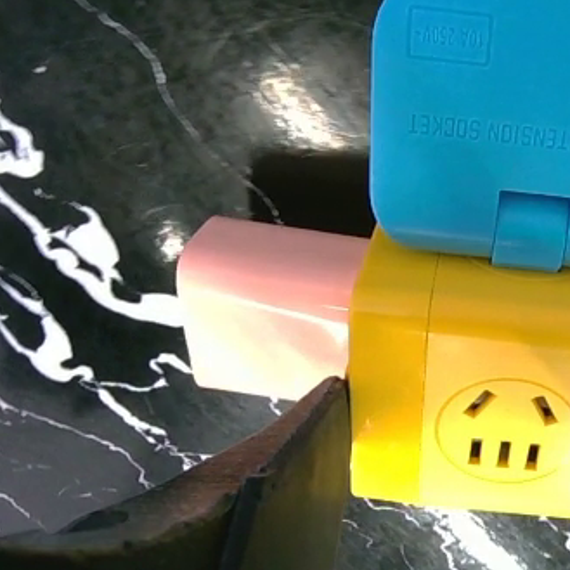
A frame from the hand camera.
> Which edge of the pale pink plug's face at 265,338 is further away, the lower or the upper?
Lower
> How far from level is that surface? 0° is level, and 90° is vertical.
7°
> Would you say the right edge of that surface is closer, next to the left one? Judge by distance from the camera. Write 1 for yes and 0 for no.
1
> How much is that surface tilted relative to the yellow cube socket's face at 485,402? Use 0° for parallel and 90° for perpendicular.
7°
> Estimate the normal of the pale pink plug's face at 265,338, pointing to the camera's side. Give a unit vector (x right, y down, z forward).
[-0.38, 0.53, -0.75]
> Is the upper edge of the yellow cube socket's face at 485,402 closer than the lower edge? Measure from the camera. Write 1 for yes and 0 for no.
1
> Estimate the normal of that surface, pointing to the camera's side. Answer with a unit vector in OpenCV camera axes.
[-0.33, 0.46, -0.82]
